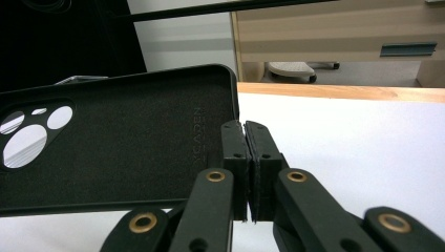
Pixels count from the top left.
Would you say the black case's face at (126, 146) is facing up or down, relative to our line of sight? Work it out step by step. Normal (right, down, forward): x=-0.17, y=-0.60, z=-0.78
Result: up
